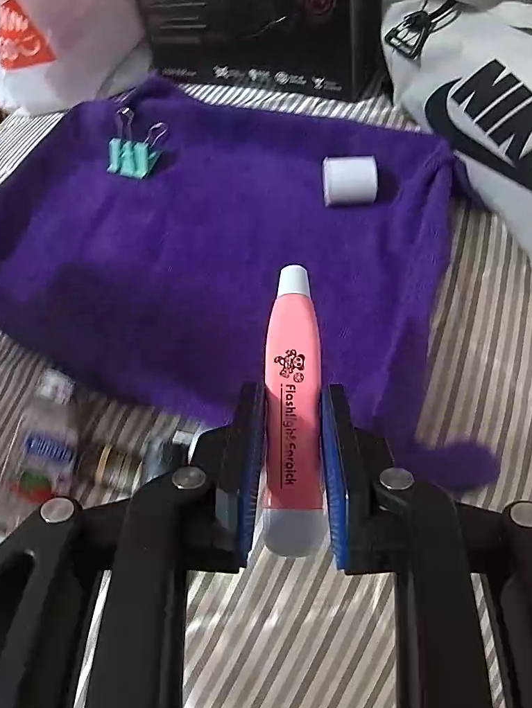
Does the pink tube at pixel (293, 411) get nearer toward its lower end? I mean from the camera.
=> yes
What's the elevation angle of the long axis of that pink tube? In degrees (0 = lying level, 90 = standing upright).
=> 1°
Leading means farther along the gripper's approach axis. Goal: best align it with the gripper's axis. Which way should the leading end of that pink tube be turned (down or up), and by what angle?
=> turn it down by 44°
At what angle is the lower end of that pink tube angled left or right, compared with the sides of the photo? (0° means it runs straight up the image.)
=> 0°
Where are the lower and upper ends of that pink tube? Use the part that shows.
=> (294, 556) and (293, 265)
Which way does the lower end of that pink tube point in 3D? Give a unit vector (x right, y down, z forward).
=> (-0.02, 0.93, -0.37)
